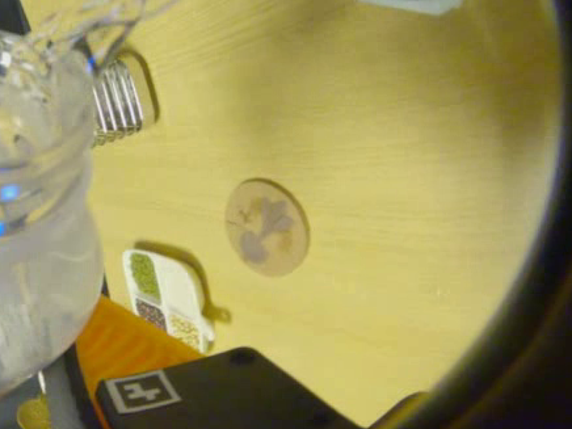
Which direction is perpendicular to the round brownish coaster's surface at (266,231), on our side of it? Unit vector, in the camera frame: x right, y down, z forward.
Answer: (-0.63, 0.40, -0.67)
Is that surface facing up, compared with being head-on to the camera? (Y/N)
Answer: N
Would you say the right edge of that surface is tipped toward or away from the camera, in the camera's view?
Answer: toward
